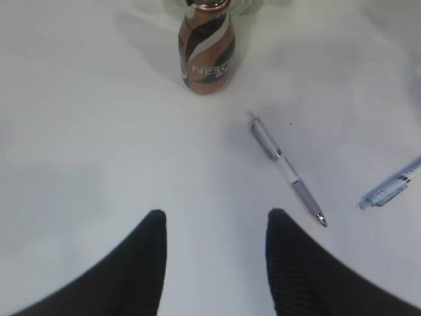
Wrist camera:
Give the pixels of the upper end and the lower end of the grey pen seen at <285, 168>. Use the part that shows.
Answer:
<246, 114> and <327, 226>
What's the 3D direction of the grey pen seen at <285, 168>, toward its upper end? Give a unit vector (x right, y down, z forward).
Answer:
(-0.54, -0.82, 0.18)
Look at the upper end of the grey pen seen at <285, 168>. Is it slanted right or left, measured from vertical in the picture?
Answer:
left
